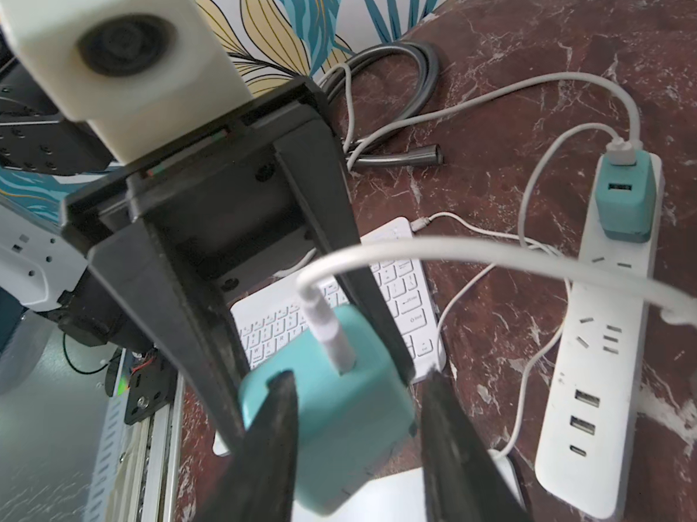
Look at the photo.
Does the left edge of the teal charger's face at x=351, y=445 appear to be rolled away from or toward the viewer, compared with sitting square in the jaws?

toward

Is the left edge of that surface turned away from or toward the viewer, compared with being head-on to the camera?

toward

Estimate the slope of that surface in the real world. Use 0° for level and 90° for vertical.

82°

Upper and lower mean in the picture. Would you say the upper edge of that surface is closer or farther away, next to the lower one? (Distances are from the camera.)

closer

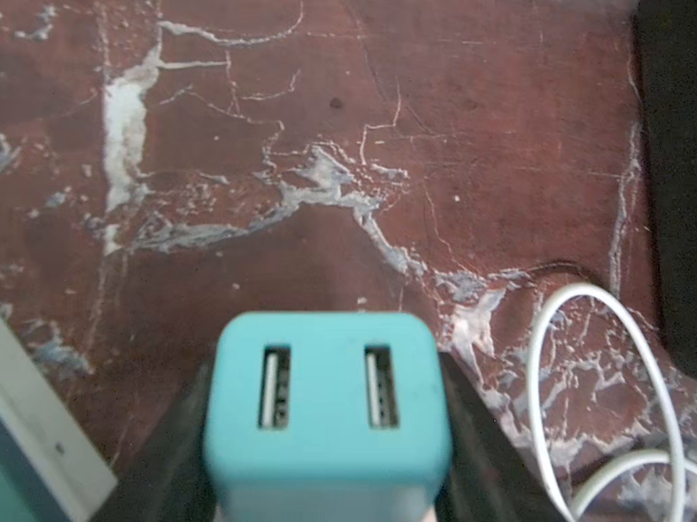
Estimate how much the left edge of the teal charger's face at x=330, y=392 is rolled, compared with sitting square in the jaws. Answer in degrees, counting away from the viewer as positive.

-2

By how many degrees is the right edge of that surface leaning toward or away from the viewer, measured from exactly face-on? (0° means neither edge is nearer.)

away by 2°

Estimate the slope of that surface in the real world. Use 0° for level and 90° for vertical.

39°

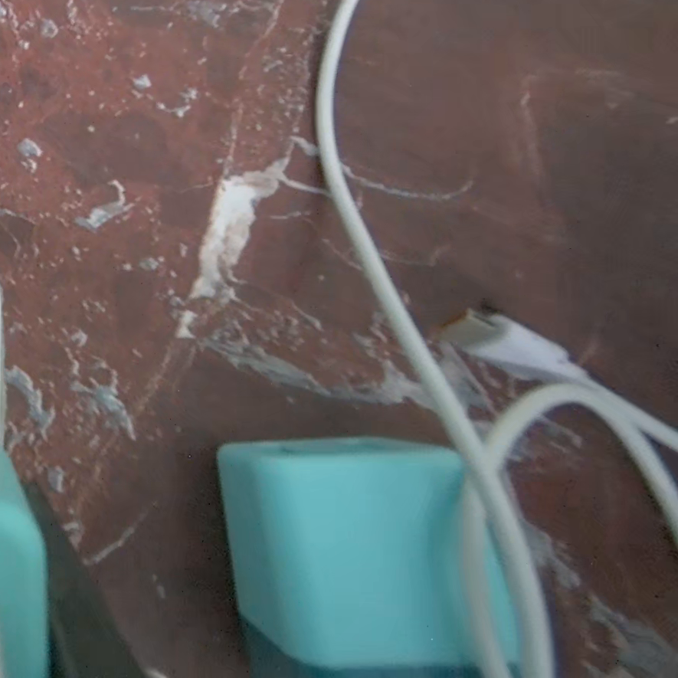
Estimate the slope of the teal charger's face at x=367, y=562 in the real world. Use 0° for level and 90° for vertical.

7°

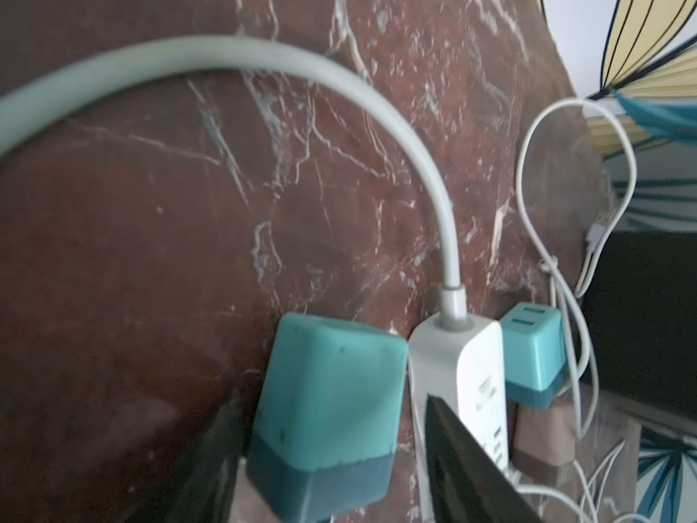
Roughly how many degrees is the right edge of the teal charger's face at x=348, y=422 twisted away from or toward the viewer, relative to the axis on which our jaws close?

away by 38°

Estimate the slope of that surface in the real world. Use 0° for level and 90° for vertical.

3°

